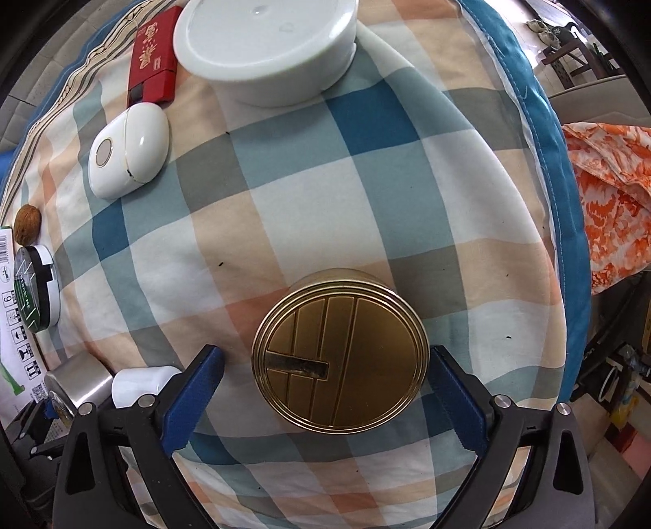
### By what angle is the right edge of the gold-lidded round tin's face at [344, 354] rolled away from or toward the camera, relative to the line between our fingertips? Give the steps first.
Normal (right, down, forward): [-0.03, 0.07, -1.00]
Line between the fingertips: [1.00, 0.00, 0.01]
Result: toward by 3 degrees

